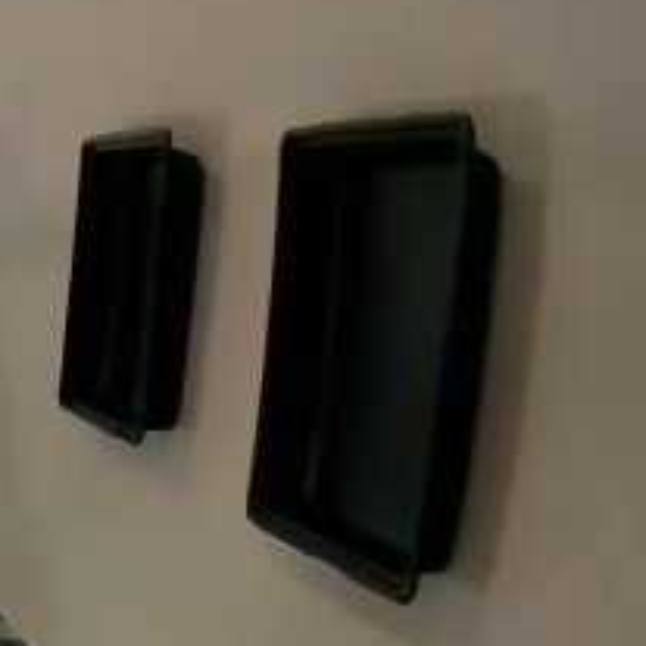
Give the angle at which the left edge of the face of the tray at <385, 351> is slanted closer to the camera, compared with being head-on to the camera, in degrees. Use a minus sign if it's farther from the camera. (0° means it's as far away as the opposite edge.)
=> -51
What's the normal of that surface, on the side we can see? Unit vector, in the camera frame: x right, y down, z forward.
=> [-0.80, -0.11, -0.58]
